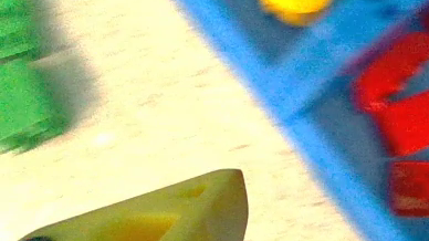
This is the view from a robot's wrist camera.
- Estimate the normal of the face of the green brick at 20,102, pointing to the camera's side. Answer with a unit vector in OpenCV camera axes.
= (-0.11, -0.11, -0.99)
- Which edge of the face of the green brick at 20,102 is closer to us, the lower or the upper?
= Lower.
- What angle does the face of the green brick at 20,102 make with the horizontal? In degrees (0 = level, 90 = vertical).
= 3 degrees.
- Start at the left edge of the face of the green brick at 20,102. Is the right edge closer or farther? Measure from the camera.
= Closer.
